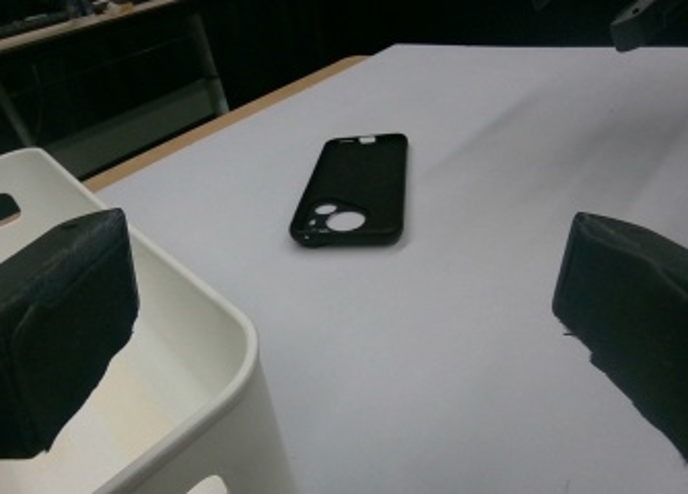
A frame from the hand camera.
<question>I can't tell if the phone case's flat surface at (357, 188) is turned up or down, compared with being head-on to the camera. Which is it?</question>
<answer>up</answer>
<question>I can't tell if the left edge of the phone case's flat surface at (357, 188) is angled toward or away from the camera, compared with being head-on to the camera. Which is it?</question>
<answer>away from the camera</answer>
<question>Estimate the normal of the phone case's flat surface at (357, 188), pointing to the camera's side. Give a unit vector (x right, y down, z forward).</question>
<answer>x=-0.14, y=-0.79, z=-0.60</answer>
